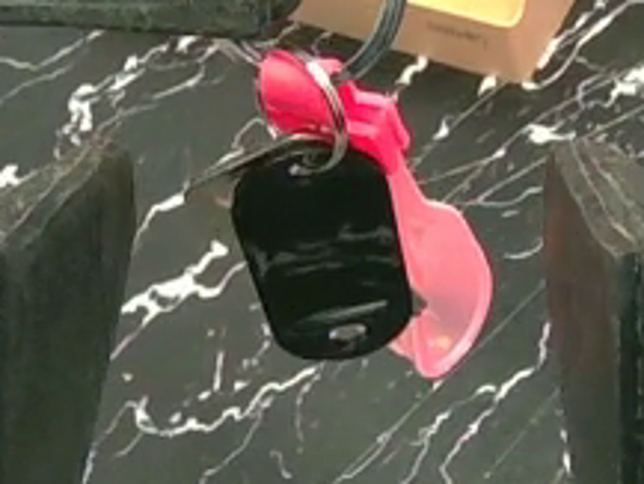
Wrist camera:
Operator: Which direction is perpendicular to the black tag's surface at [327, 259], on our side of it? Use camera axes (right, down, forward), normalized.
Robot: [-0.05, 0.50, -0.86]
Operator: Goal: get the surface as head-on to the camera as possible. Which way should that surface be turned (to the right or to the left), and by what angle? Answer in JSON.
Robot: {"turn": "right", "degrees": 3}
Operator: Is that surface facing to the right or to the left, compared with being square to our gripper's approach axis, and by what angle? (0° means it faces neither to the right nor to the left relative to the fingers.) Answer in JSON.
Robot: {"direction": "left", "degrees": 1}
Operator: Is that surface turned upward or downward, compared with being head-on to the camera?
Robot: Down.
